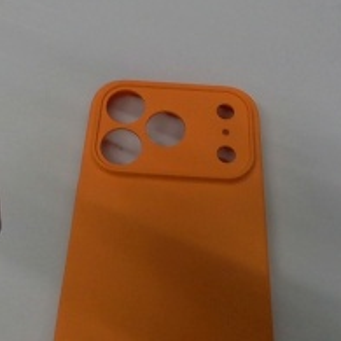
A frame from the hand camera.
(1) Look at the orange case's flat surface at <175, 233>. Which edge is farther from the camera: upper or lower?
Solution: The upper edge.
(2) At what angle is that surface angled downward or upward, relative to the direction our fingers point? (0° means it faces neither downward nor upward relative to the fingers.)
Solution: 41° upward.
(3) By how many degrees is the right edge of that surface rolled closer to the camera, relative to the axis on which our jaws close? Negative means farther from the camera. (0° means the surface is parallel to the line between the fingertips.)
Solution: 2
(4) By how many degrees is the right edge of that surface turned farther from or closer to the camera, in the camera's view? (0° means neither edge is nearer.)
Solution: 3° farther from the camera.
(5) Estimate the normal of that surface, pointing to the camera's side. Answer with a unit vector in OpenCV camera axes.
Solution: x=0.04, y=-0.30, z=-0.95
